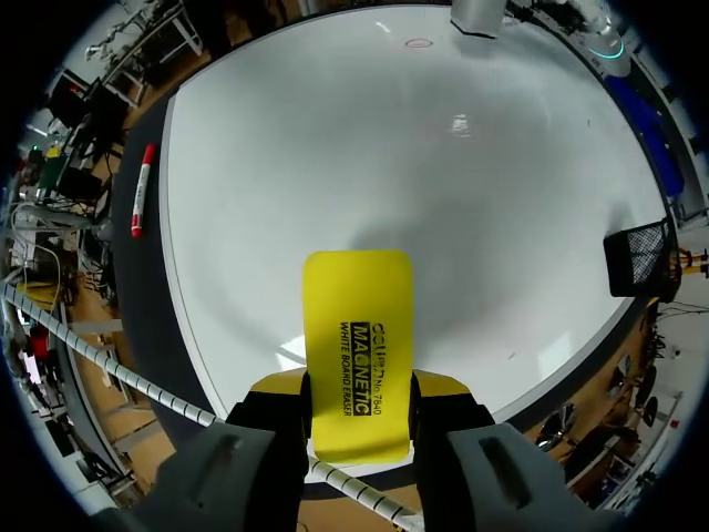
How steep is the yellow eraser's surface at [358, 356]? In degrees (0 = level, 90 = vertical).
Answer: 4 degrees
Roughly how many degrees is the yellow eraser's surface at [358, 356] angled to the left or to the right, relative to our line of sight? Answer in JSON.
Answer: {"direction": "left", "degrees": 1}
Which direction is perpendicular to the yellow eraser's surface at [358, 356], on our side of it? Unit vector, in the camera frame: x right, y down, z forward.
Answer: x=-0.03, y=-0.13, z=-0.99
